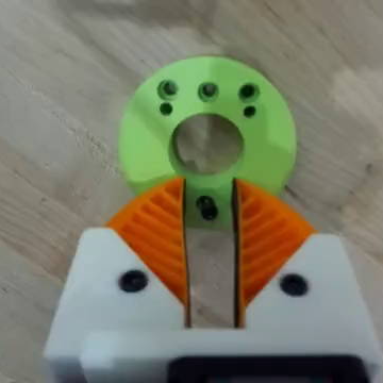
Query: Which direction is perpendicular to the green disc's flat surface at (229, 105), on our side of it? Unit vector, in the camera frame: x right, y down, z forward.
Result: x=-0.05, y=0.31, z=-0.95
